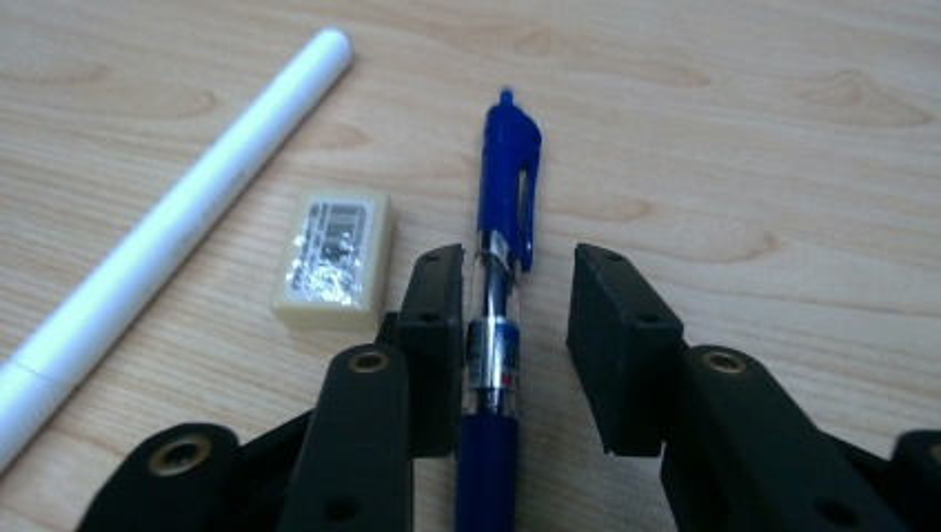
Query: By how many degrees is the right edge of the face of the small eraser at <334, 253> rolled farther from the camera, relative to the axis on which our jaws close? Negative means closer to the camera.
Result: 0
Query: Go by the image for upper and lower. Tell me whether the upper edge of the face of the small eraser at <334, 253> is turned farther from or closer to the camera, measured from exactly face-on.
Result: Farther.
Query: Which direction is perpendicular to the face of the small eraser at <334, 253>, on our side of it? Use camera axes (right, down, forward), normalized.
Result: (0.01, -0.45, -0.89)
